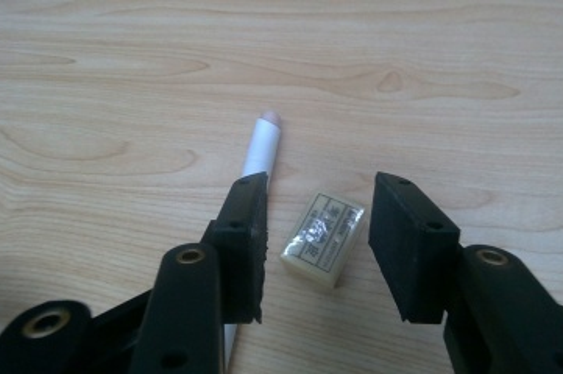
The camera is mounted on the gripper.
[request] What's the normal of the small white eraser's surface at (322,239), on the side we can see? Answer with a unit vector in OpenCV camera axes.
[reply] [-0.14, -0.46, -0.88]
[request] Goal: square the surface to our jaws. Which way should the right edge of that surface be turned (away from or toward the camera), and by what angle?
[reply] Turn it 8° away from the camera
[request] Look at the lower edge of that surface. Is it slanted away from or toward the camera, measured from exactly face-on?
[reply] Toward the camera
